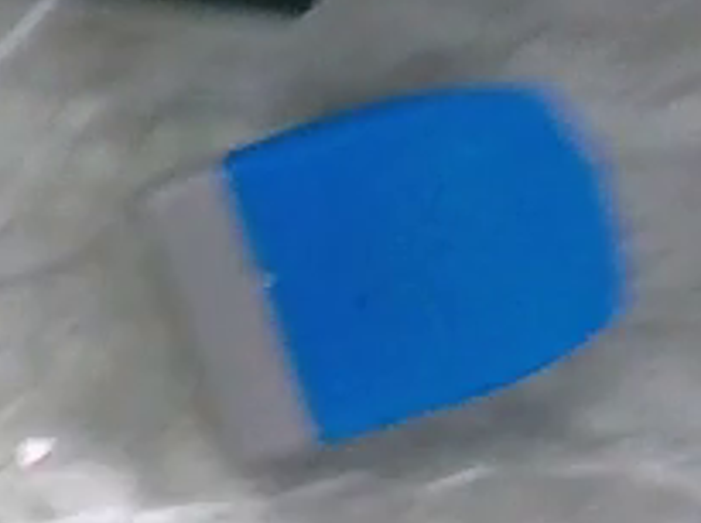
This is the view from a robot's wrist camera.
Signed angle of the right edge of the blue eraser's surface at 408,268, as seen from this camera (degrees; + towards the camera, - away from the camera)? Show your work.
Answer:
Normal (right, down, forward): (0.28, 0.00, -0.96)
Result: -18
